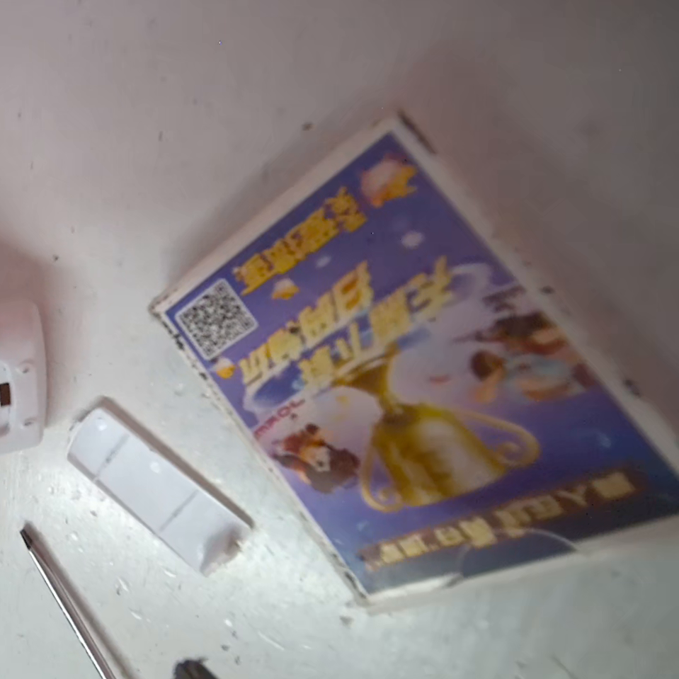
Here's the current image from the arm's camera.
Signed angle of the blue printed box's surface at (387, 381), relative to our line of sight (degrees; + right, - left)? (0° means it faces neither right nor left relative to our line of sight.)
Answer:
3
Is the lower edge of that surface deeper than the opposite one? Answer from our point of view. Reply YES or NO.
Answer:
YES
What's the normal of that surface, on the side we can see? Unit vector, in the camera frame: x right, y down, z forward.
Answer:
x=-0.01, y=0.18, z=-0.98
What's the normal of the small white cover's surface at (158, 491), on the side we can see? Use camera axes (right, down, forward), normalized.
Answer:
x=-0.02, y=0.19, z=-0.98
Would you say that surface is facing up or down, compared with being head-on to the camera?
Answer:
down
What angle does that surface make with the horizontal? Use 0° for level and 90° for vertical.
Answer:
1°
